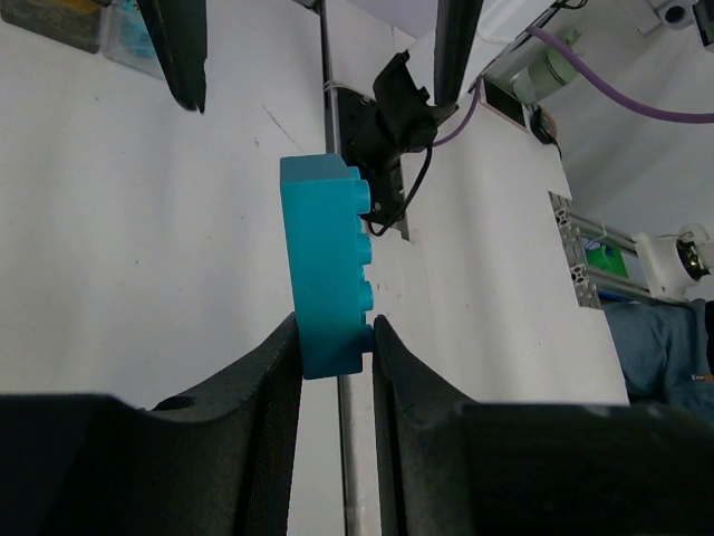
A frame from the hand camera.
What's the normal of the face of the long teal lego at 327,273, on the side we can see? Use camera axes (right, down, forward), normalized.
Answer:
[0.14, 0.43, -0.89]
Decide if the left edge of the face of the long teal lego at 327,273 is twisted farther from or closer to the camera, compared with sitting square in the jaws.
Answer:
closer
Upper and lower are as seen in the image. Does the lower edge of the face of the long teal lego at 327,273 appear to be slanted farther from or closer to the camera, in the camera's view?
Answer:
farther
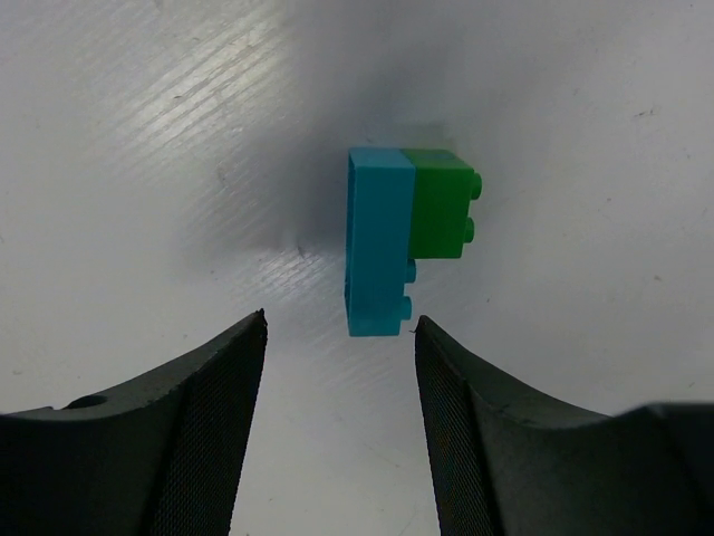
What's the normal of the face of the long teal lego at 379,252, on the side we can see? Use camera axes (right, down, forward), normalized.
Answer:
[0.02, 0.43, -0.90]
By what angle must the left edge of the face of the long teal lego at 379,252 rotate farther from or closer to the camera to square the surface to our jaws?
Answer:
turn it farther from the camera by 2 deg
